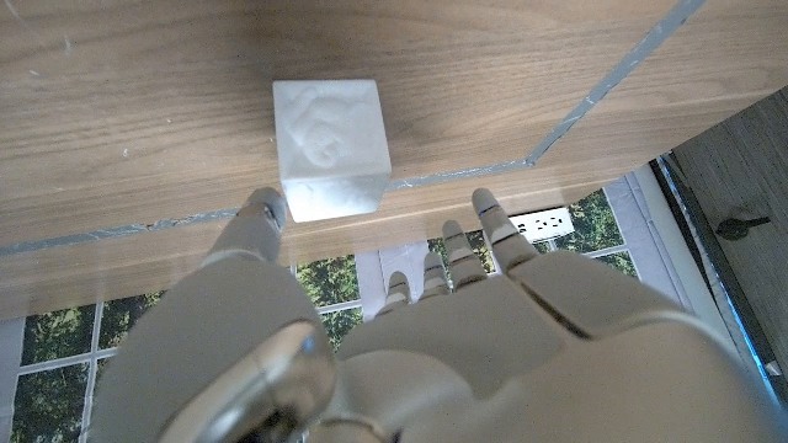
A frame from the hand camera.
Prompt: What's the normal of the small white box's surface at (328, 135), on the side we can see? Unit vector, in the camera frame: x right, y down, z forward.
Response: x=0.14, y=-0.28, z=-0.95

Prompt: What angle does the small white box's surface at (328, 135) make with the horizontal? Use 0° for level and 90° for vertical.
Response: 88 degrees

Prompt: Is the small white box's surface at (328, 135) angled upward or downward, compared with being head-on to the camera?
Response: Up

